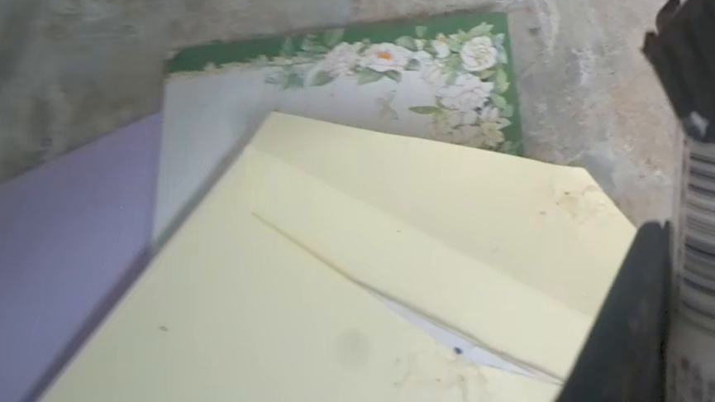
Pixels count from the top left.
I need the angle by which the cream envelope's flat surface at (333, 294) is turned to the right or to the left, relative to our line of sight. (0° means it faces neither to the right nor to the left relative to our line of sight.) 3 deg to the left
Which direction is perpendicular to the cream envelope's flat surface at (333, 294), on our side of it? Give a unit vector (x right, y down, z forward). x=-0.03, y=-0.02, z=-1.00
